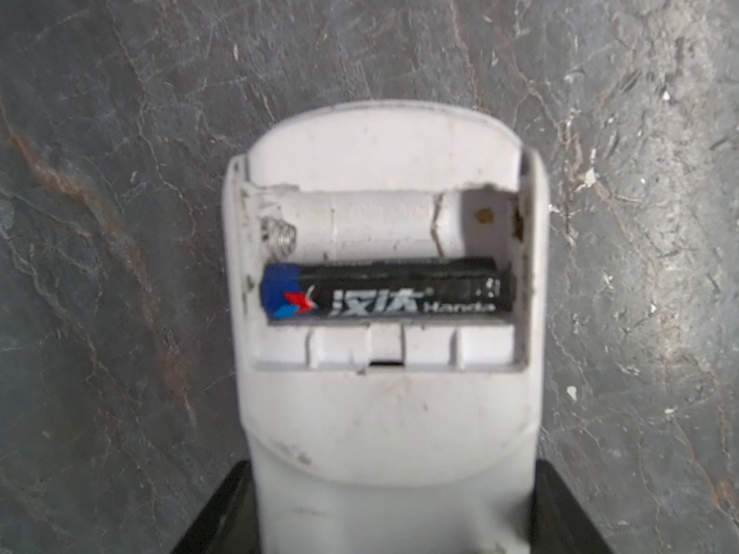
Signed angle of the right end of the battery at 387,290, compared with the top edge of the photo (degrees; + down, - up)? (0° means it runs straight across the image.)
-3
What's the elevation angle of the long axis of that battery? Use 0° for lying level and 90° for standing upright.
5 degrees
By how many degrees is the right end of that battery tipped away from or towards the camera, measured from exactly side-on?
towards the camera by 2 degrees
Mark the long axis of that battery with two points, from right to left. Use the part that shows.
513,284 and 260,297
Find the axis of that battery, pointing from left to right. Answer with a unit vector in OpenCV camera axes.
(1.00, -0.04, -0.06)
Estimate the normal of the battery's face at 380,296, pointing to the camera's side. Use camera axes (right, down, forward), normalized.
(-0.05, 0.24, -0.97)
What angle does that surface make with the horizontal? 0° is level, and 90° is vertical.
5 degrees
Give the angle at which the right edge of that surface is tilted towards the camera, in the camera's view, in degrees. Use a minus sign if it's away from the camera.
2
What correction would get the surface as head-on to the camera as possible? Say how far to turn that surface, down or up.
turn it up by 16 degrees
